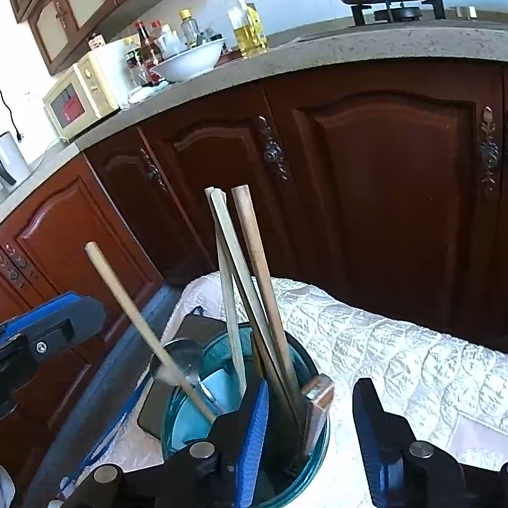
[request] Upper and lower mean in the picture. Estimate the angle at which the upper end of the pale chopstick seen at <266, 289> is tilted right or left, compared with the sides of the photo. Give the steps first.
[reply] Ends: upper <240, 185>; lower <294, 392>
Result: 15° left
